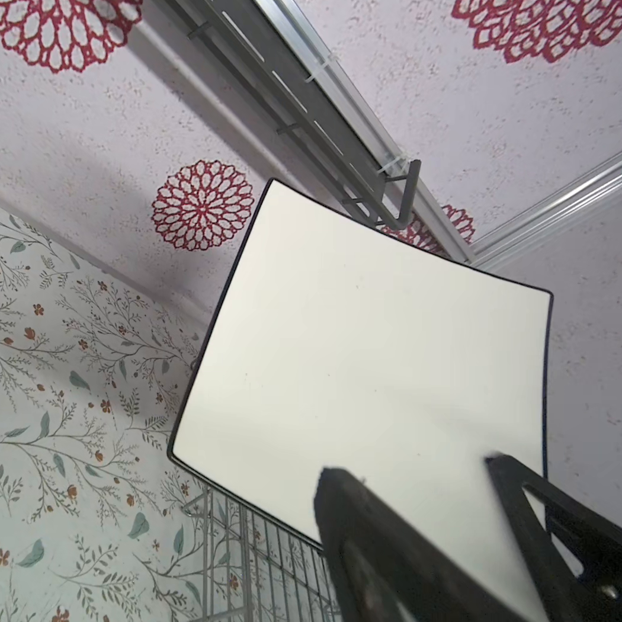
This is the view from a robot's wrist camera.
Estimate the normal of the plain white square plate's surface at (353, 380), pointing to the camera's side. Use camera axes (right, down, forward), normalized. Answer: [0.44, -0.32, -0.84]
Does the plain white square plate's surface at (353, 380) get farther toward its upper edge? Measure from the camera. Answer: Yes.
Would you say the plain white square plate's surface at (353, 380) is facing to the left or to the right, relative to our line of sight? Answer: Right.
